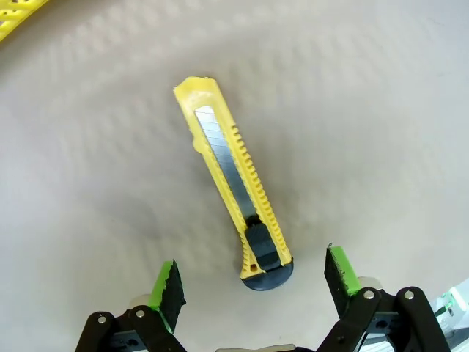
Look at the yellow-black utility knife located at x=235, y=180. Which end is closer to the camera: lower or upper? the upper end
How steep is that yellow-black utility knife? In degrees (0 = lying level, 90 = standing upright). 3°
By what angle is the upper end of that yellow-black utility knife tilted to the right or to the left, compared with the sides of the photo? 23° to the left
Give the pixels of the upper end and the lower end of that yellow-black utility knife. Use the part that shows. x=191, y=76 and x=279, y=285
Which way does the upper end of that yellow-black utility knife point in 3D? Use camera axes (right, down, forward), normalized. x=-0.37, y=-0.89, z=-0.27
